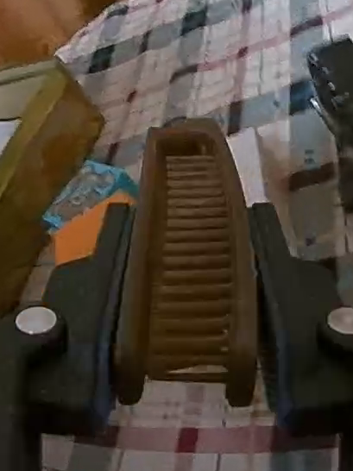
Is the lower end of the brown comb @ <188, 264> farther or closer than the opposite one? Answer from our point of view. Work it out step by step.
Ends: lower <189, 407>; upper <187, 120>
Axis, upper to lower (right, down, forward): [-0.01, 0.74, -0.67]
Result: Closer.

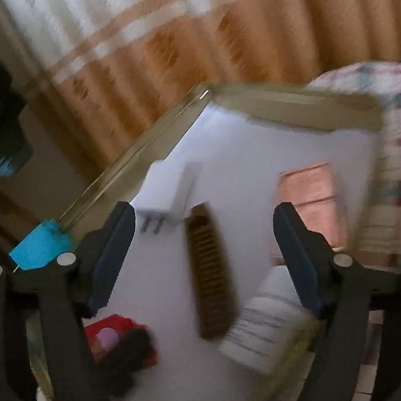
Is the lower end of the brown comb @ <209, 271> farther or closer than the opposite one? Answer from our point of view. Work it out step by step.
Ends: lower <222, 337>; upper <197, 204>
Axis, upper to lower (right, down, forward): [0.13, 0.74, -0.66]
Result: Closer.

